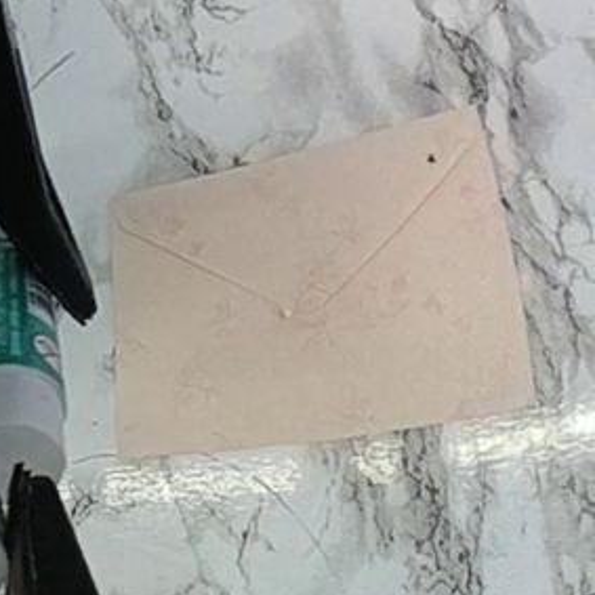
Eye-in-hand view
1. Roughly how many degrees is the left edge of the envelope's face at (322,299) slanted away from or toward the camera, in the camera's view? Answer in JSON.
{"direction": "away", "degrees": 8}
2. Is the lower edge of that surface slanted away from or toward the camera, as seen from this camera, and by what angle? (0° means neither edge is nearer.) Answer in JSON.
{"direction": "toward", "degrees": 11}
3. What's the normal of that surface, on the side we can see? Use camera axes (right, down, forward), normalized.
[-0.17, -0.19, -0.97]
